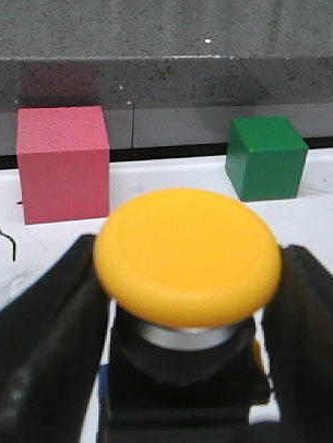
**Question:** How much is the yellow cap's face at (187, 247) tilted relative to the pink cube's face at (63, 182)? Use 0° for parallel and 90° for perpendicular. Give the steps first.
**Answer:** Normal (right, down, forward): x=0.06, y=-0.79, z=-0.61
Other normal: x=0.20, y=0.65, z=-0.74
Result: 87 degrees

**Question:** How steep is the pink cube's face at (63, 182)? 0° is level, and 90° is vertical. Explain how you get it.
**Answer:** Normal (right, down, forward): x=0.20, y=0.65, z=-0.74
Up: x=0.05, y=-0.76, z=-0.65
Result: 90 degrees

